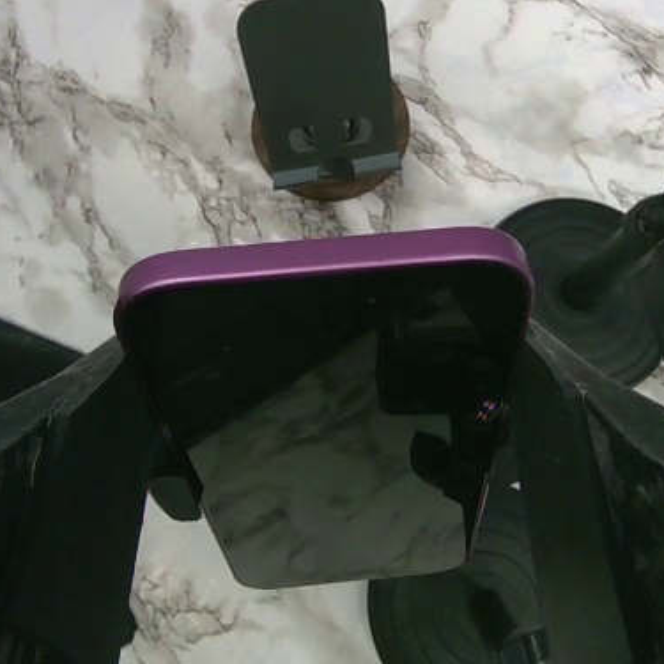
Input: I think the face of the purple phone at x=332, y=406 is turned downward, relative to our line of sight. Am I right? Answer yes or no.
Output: yes
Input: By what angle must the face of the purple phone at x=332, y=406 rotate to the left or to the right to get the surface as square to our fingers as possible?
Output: turn it left by 4 deg
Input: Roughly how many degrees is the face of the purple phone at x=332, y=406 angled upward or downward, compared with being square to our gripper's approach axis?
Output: up by 6 deg
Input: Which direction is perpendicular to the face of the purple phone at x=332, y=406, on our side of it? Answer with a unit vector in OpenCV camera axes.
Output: [0.04, 0.78, -0.63]
